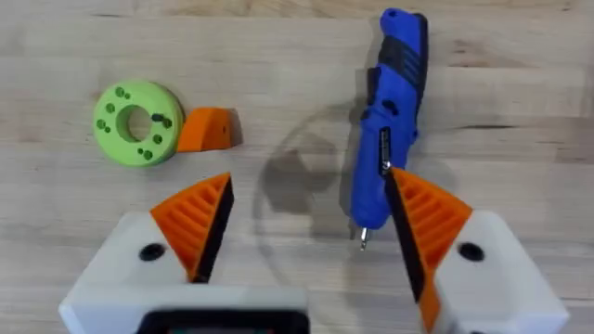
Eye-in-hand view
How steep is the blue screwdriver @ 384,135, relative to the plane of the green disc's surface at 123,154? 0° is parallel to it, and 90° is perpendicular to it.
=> 3 degrees
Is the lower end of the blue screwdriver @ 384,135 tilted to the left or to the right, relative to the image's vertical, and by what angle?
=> 14 degrees to the left
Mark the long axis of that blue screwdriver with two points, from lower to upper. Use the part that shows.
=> 357,248 and 414,10
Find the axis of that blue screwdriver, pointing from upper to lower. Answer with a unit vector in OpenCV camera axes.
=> [-0.22, 0.97, 0.05]
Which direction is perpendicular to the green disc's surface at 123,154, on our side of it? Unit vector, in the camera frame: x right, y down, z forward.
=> [-0.07, 0.09, -0.99]
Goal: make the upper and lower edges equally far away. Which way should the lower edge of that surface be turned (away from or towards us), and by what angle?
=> turn it 4 degrees towards us
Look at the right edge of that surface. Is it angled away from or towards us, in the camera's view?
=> towards us
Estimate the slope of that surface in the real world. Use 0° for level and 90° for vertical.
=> 0 degrees
